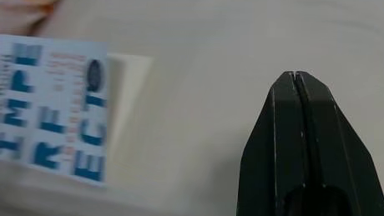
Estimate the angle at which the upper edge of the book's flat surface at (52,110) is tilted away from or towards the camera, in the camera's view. 1° towards the camera.
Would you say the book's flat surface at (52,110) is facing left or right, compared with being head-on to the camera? Left.
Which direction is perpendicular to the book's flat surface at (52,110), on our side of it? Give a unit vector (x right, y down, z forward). (-0.52, 0.05, -0.85)
